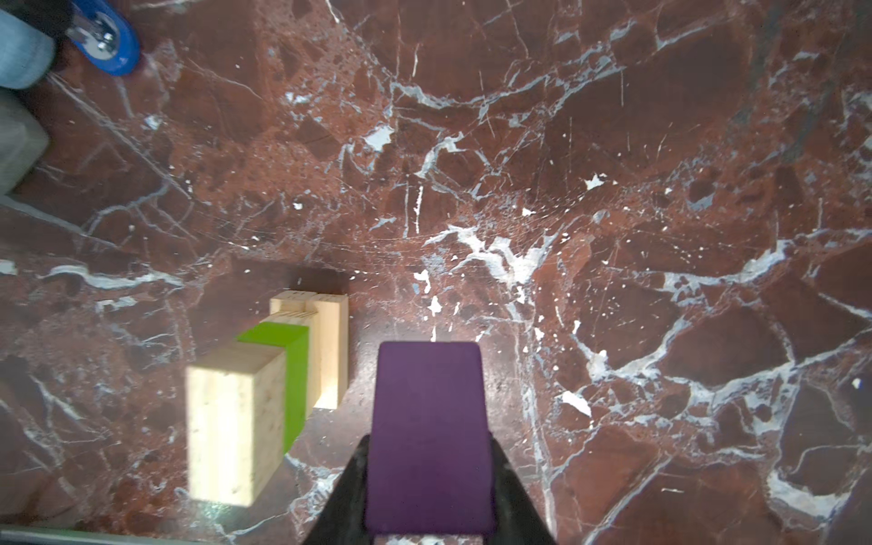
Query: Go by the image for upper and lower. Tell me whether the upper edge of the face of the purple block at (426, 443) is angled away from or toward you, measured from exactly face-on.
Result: Away from me.
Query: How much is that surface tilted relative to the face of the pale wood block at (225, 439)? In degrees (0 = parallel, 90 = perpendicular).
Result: 46°.
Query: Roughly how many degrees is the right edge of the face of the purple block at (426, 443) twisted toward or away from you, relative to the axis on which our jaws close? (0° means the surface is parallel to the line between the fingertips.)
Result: 1° away from me.
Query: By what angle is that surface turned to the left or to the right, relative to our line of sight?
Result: 2° to the right.
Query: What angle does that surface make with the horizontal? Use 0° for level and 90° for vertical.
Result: 46°.
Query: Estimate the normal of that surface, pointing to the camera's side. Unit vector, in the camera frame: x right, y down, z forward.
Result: x=0.05, y=-0.61, z=-0.79
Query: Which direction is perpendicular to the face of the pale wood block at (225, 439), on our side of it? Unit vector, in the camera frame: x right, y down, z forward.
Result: x=-0.01, y=0.15, z=-0.99
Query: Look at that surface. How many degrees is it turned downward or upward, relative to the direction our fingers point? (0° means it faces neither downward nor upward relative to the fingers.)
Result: 18° upward.
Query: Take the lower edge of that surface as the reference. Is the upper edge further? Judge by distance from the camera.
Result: No.
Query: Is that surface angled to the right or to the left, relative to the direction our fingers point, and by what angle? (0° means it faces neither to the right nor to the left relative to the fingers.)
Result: 3° to the left.
